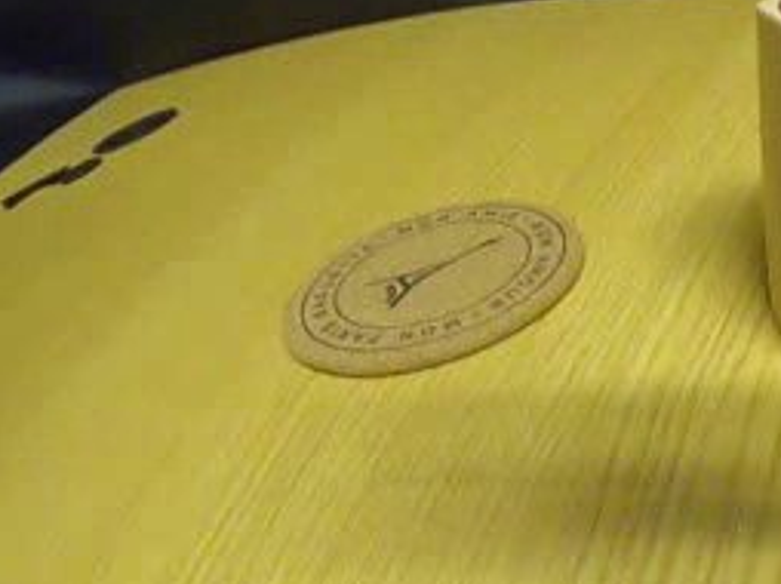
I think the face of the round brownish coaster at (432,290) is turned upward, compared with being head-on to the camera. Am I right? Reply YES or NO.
YES

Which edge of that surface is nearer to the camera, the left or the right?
right

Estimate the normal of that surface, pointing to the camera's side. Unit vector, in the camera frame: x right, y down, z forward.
x=-0.34, y=-0.79, z=-0.51

